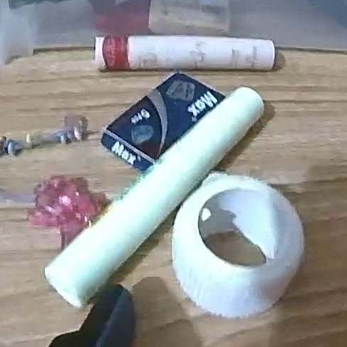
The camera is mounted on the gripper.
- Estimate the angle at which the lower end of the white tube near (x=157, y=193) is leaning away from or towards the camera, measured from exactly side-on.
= 32° towards the camera
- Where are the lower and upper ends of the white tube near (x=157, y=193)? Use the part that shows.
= (x=61, y=296) and (x=257, y=93)
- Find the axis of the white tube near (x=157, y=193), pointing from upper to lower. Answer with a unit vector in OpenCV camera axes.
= (-0.60, 0.60, -0.53)
